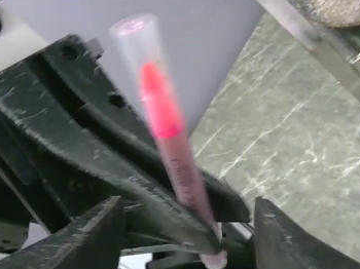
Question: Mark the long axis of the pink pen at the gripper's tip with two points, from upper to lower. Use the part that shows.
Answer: (131, 18) and (208, 239)

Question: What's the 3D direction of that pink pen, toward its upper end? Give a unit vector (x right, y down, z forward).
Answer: x=-0.27, y=-0.82, z=-0.50

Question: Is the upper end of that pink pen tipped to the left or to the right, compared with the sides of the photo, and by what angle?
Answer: Left by 19°.

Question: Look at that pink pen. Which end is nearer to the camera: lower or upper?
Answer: Upper.

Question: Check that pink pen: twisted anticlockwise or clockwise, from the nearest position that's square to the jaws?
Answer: Anticlockwise.

